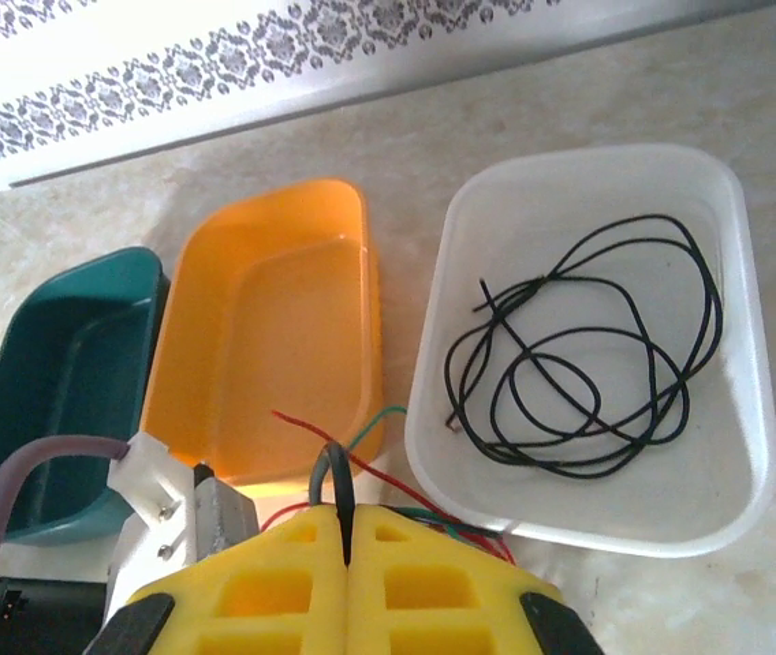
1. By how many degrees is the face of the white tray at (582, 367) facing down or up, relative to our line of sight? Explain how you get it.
Normal (right, down, forward): (-0.30, -0.51, -0.80)
Result: 27 deg up
